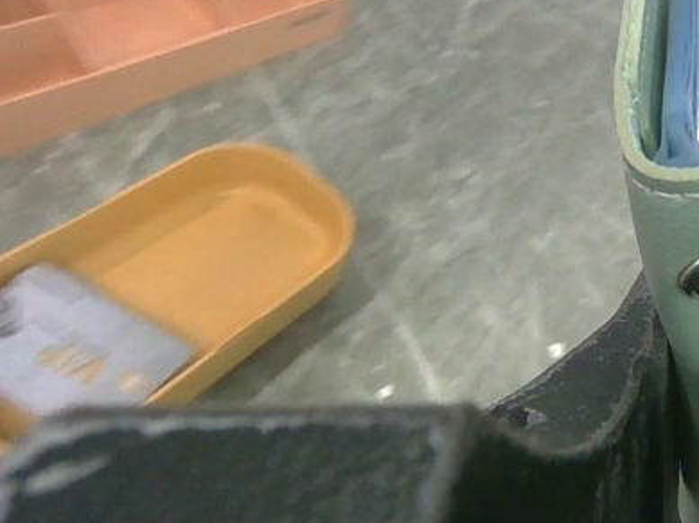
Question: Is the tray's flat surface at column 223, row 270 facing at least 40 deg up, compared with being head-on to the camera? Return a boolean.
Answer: False

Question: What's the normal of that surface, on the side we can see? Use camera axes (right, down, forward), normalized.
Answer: [0.09, -0.49, -0.87]

